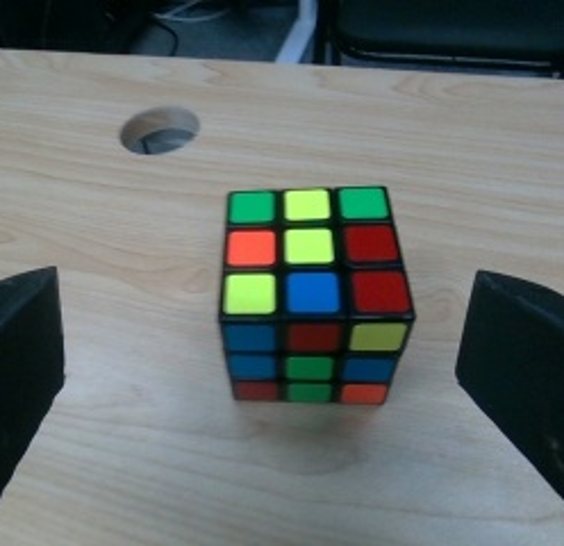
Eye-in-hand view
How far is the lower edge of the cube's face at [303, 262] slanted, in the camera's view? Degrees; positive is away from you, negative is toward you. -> -40
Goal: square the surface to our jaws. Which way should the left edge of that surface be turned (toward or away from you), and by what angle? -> Turn it 8 degrees toward me
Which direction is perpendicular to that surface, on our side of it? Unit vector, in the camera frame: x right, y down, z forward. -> (-0.01, -0.62, -0.78)
